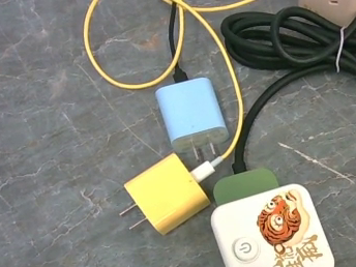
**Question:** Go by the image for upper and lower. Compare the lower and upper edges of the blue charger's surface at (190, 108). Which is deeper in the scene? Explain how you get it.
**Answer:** Normal (right, down, forward): x=-0.21, y=-0.44, z=-0.87
Result: the upper edge

